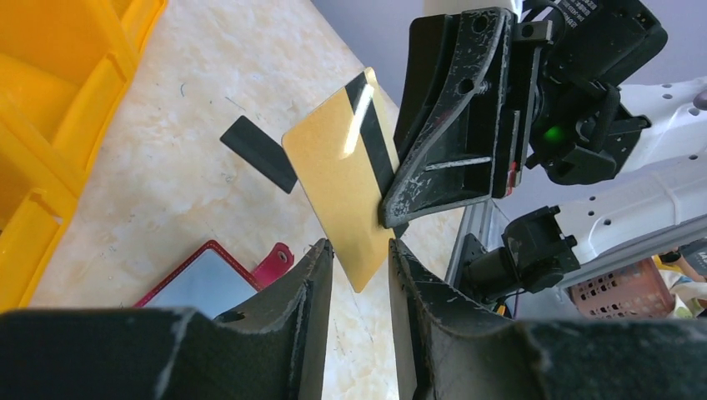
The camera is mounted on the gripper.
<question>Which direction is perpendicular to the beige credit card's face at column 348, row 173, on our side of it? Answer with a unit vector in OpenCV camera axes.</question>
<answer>(0.74, 0.18, -0.64)</answer>
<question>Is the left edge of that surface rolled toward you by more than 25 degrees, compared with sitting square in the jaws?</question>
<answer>yes</answer>
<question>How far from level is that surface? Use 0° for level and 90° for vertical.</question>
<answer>40 degrees</answer>
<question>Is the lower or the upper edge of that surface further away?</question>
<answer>the lower edge</answer>
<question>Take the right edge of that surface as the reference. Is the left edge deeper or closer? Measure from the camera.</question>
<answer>closer</answer>
